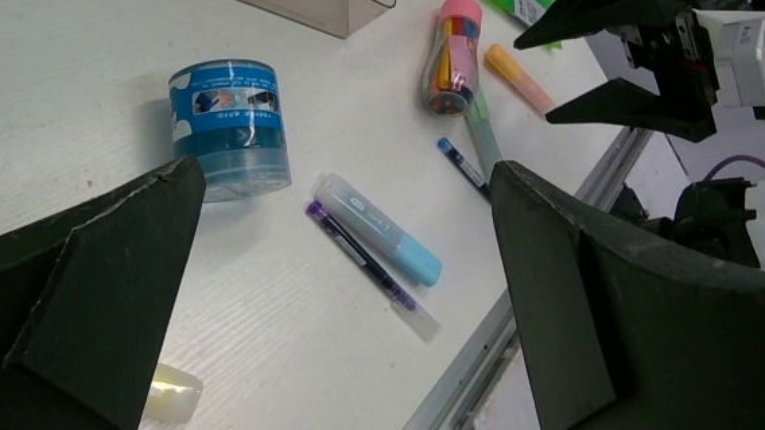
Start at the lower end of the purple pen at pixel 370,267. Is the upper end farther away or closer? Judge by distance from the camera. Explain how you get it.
Ends: upper 310,203; lower 435,335
Axis, lower to upper (right, down, forward): [-0.62, -0.67, -0.41]
Result: Closer
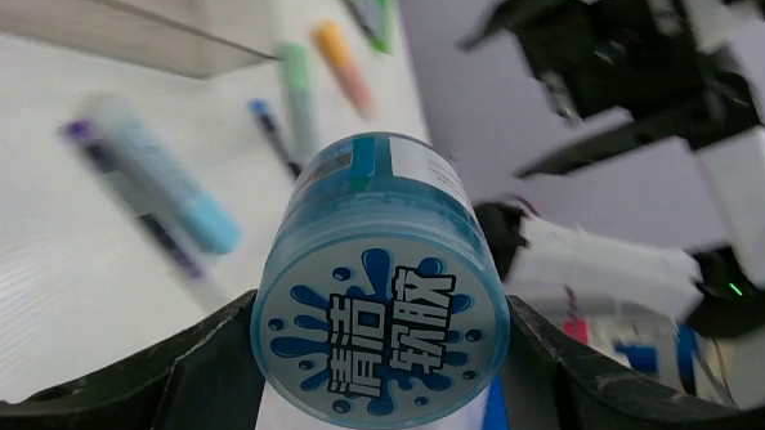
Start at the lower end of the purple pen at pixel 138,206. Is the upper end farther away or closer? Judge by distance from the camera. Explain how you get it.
Ends: upper 72,122; lower 197,280
Axis, lower to upper (right, down, forward): [-0.34, -0.77, -0.53]
Result: Closer
